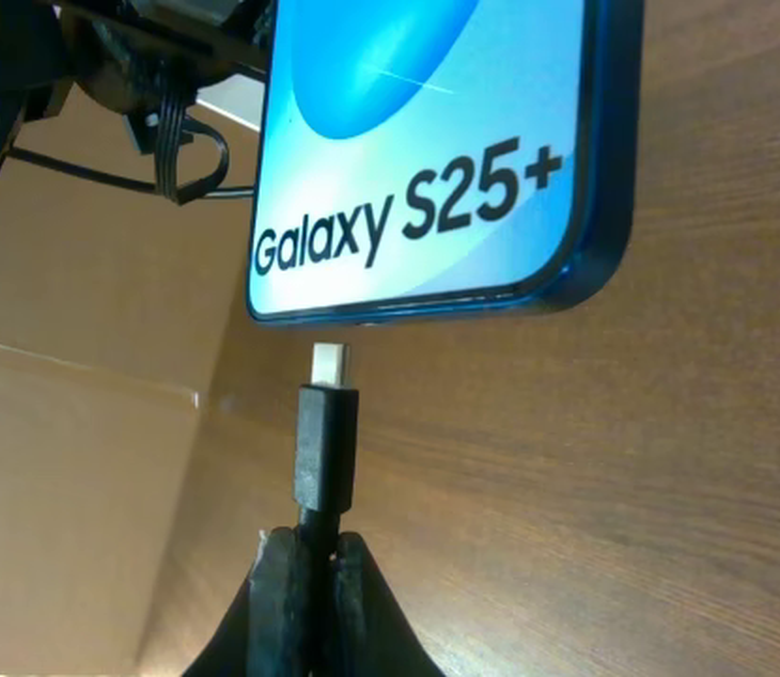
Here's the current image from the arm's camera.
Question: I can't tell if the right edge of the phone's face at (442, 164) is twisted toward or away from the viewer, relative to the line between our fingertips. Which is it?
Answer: toward the viewer

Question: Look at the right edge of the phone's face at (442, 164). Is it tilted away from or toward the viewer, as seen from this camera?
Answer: toward the viewer

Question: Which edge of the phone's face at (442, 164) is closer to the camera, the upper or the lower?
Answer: the lower edge

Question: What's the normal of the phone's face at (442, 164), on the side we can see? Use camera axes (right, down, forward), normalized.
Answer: (-0.72, -0.14, -0.68)

